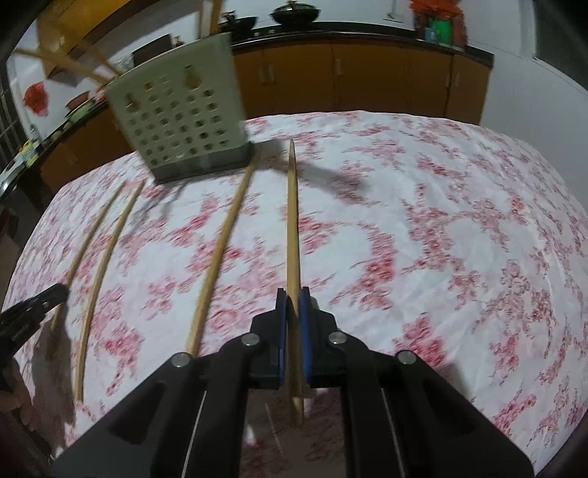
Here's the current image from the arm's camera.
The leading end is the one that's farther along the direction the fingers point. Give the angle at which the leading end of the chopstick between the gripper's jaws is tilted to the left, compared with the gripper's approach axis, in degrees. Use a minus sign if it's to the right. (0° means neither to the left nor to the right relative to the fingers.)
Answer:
0
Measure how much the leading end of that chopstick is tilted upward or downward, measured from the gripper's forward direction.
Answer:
Up by 36°
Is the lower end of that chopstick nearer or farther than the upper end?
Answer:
Nearer
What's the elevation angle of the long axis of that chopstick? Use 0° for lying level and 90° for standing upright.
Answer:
1°
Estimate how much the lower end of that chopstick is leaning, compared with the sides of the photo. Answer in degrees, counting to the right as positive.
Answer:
1
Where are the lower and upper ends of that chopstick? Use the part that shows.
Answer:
(294,426) and (292,139)
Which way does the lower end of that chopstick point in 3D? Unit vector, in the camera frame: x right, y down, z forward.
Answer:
[0.01, 0.77, -0.63]
